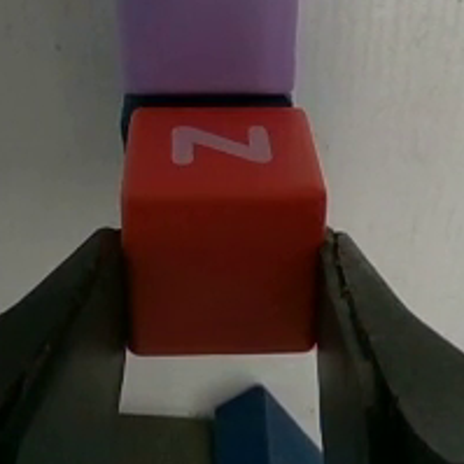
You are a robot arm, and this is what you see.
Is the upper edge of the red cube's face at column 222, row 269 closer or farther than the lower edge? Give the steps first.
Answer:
Normal (right, down, forward): x=0.04, y=0.50, z=-0.87
Result: closer
